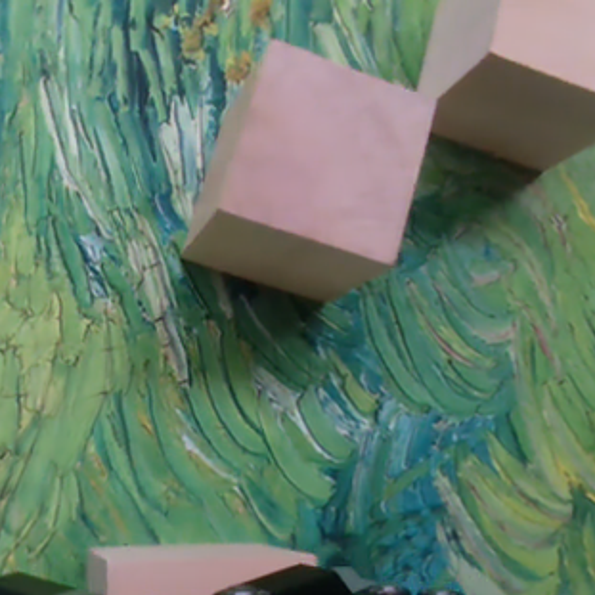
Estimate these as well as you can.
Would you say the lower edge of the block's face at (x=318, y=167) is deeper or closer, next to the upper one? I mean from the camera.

closer

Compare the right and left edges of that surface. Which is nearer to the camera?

left

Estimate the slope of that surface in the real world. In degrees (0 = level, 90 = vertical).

1 degree

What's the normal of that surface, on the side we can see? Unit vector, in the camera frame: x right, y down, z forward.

x=0.32, y=-0.19, z=-0.93

